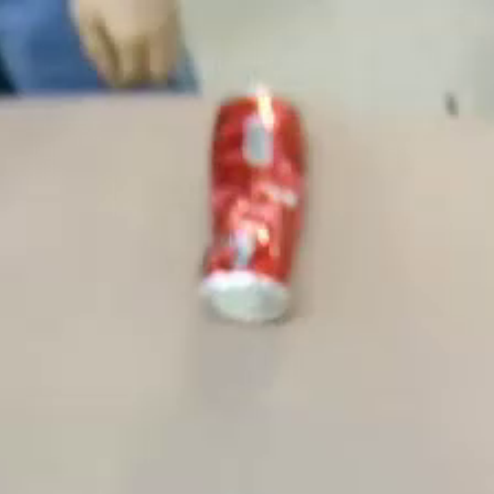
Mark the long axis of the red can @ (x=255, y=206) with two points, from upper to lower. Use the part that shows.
(x=265, y=91) and (x=243, y=321)
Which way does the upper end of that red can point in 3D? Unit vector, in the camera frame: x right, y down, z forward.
(0.11, -0.90, 0.43)
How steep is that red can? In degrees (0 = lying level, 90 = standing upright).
2°.
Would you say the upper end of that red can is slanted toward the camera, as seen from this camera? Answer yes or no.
No.
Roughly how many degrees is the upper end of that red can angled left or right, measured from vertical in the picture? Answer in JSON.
{"direction": "right", "degrees": 5}
